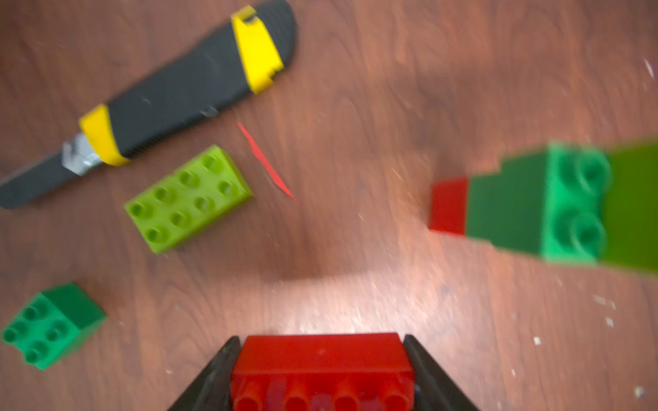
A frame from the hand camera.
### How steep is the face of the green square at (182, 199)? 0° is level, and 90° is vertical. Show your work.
Normal (right, down, forward): [0.08, 0.01, -1.00]
Up: [0.06, 0.00, -1.00]
Result: 1 deg

